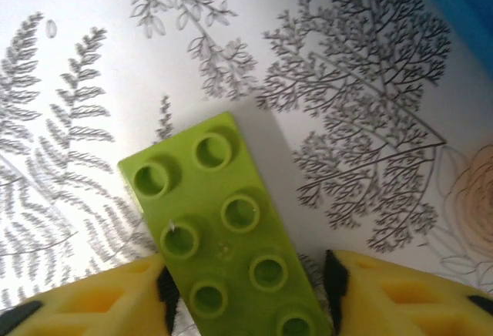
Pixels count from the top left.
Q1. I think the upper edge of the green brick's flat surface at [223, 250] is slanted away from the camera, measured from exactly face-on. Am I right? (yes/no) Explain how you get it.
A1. Normal (right, down, forward): [0.00, 0.14, -0.99]
Result: no

